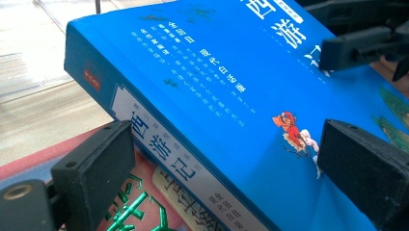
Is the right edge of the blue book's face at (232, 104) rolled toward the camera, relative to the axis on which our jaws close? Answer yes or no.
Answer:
no
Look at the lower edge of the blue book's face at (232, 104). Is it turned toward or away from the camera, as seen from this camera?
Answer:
toward the camera
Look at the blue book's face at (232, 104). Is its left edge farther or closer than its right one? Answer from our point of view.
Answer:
closer
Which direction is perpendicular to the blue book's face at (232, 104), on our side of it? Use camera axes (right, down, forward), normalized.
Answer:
(0.36, -0.50, -0.79)
